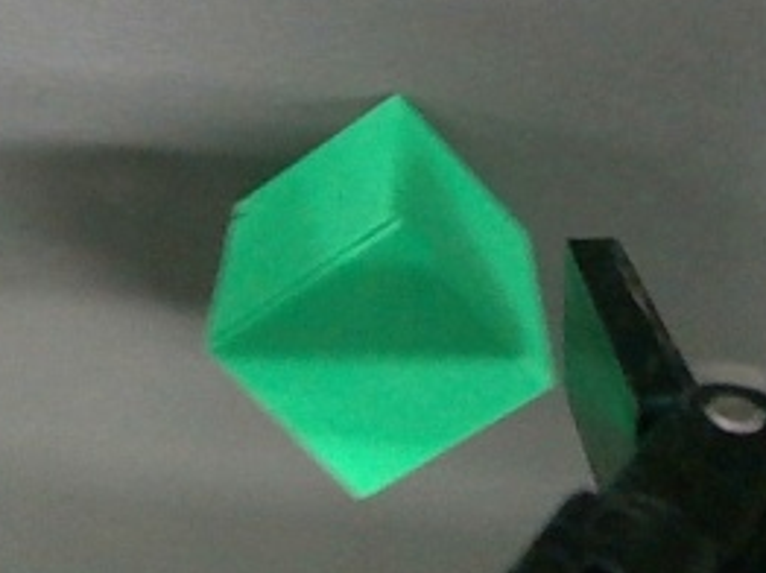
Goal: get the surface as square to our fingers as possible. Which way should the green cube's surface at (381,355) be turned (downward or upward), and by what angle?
Turn it 13 degrees up.
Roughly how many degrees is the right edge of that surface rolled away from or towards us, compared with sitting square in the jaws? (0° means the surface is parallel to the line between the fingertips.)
1 degree towards.
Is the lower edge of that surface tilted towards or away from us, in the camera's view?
Away.
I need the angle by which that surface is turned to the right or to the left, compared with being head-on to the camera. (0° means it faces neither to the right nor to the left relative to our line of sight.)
1 degree right.
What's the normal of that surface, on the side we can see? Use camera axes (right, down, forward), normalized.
[0.01, 0.60, -0.80]
